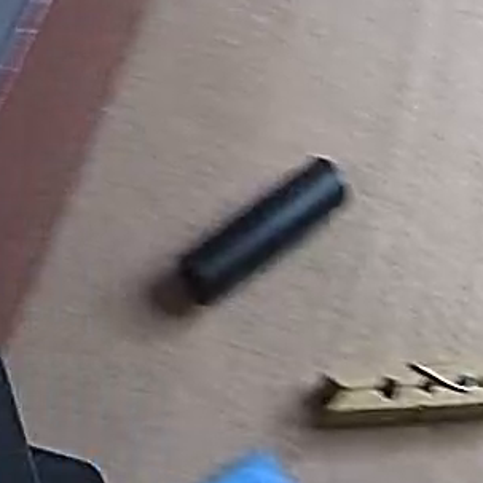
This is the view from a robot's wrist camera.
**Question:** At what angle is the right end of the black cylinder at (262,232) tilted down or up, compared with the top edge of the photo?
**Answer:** 37° up.

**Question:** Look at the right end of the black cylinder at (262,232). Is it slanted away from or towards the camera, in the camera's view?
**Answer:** Away from the camera.

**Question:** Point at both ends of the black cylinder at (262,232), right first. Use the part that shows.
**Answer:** (339,172) and (183,290)

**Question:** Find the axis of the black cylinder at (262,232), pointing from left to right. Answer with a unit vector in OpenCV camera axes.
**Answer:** [0.75, -0.54, 0.37]

